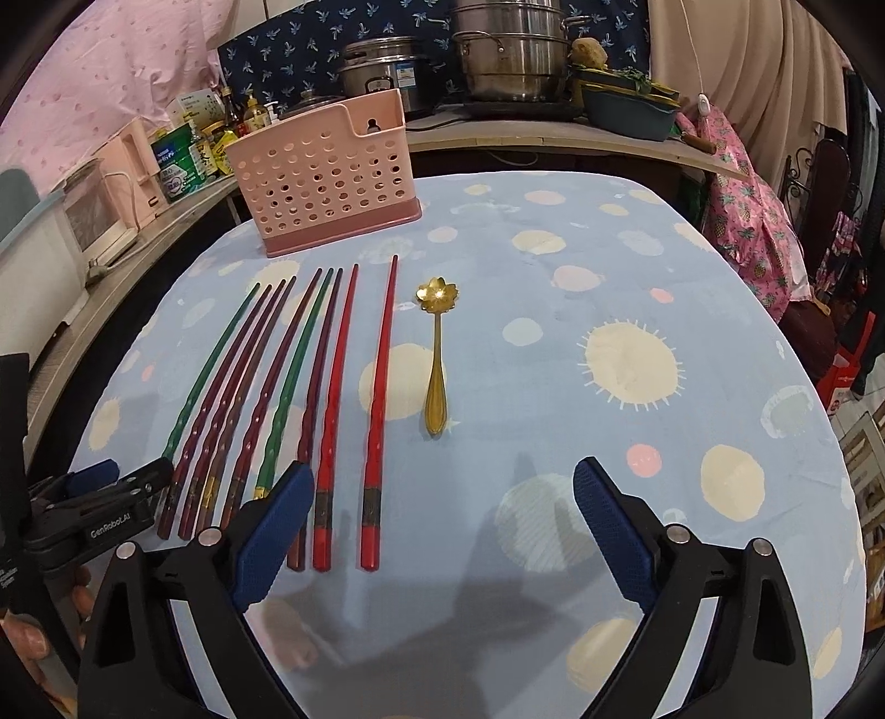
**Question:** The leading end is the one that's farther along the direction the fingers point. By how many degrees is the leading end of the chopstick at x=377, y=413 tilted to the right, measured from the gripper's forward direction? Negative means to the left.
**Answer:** -3

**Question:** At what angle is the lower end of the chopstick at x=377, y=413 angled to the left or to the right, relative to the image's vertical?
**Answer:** 5 degrees left

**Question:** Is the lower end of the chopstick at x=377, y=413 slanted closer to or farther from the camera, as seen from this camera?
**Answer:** closer

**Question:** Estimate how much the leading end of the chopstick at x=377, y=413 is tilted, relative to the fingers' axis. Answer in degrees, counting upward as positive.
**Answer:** 34

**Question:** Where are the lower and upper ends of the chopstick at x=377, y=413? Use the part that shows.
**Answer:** x=369, y=571 and x=395, y=255

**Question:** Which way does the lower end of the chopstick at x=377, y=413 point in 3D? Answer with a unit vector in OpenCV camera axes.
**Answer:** (0.04, 0.73, -0.68)

